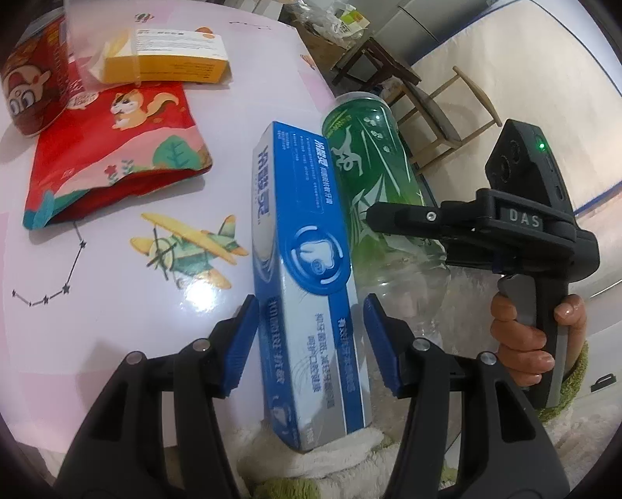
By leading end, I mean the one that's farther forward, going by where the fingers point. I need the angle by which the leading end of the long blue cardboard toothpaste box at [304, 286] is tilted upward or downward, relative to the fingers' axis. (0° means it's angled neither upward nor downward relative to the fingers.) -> up by 55°
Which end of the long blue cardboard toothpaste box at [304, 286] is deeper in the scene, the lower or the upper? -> upper
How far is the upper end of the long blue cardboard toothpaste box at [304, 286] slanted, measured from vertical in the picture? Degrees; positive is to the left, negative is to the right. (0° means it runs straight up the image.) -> 6
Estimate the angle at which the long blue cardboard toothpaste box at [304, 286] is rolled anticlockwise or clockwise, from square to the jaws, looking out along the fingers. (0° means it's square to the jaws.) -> anticlockwise by 8°
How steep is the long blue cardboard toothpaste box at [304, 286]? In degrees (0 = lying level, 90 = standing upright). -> 1°
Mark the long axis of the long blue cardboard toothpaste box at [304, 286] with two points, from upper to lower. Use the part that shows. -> [289, 120] and [324, 448]
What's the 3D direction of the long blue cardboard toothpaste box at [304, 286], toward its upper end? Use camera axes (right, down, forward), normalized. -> [-0.11, -0.95, 0.31]
